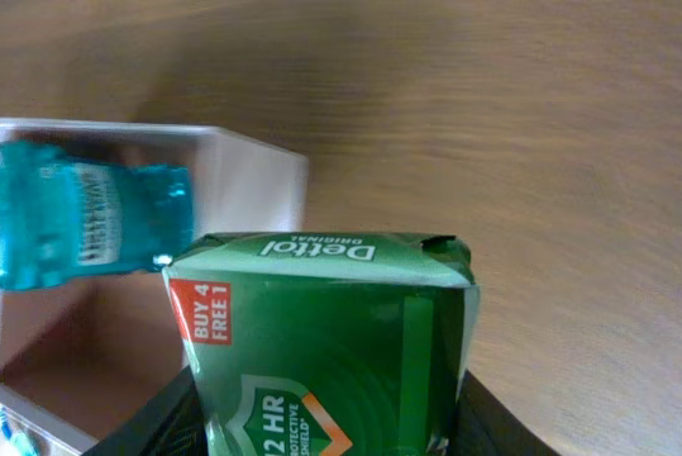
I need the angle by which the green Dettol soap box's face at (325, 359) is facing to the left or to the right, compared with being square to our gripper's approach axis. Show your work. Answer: Normal (right, down, forward): (-0.12, 0.27, -0.95)
Fingers: (-0.07, -0.42, 0.91)
Result: 12° left
